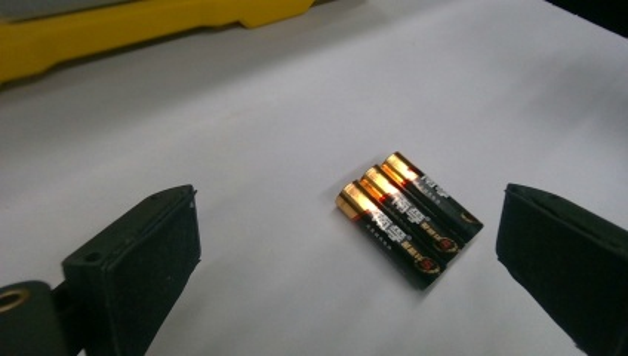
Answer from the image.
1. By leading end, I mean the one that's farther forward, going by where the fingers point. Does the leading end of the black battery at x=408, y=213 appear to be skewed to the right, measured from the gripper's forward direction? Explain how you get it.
Ends: left x=364, y=175; right x=455, y=255
Axis, right to left (right, down, forward): x=-0.69, y=-0.65, z=0.32
Fingers: x=0.00, y=-0.32, z=0.95
Result: nope
